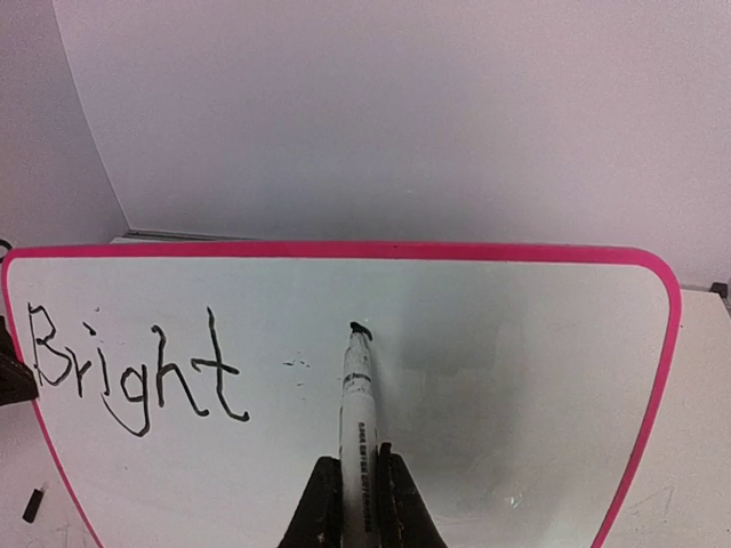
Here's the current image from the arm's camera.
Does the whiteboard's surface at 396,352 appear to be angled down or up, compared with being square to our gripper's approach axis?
Up.
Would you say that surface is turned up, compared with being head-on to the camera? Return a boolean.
False
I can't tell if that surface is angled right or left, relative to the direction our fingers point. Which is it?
Left.
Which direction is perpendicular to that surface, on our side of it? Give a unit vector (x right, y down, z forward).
x=-0.15, y=0.21, z=-0.97
